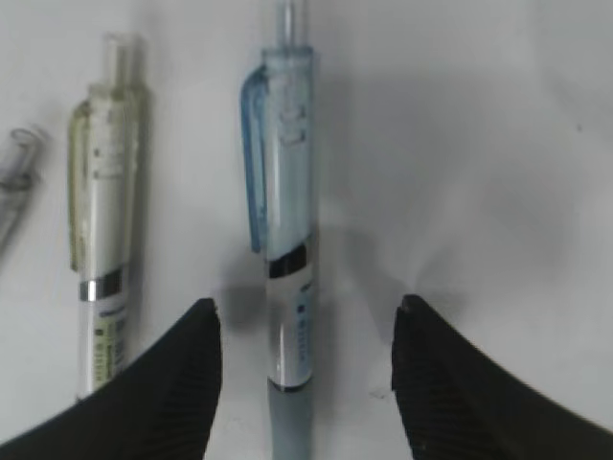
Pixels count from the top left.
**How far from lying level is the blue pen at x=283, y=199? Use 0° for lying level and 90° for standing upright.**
6°

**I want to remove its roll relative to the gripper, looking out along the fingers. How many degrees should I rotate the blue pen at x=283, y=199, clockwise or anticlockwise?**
Turn it clockwise by 2°

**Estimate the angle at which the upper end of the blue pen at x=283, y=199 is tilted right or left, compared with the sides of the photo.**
Left by 3°

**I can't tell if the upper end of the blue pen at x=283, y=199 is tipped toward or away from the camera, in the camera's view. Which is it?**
Toward the camera

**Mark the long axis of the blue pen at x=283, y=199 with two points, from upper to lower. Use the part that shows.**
x=274, y=0 and x=292, y=393

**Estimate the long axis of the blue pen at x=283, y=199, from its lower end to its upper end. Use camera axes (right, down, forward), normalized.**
x=-0.03, y=-0.95, z=-0.31

